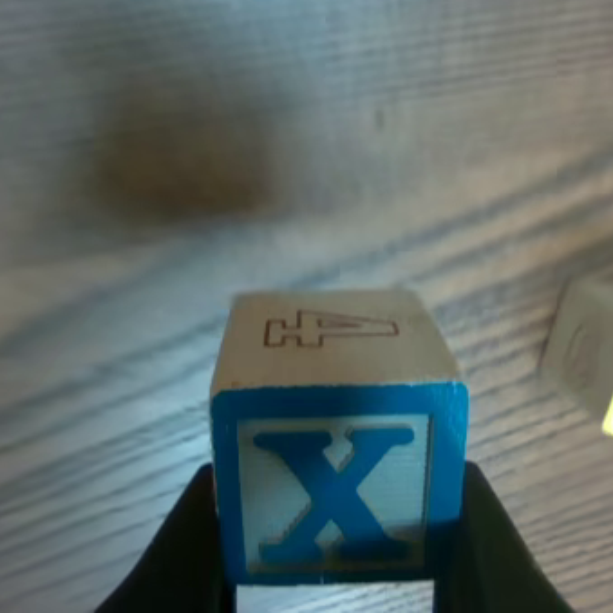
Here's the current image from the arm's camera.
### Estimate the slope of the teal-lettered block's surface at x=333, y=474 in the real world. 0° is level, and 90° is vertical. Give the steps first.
Normal (right, down, forward): [-0.02, 0.33, -0.94]
Up: [0.16, 0.35, -0.92]
Result: 10°

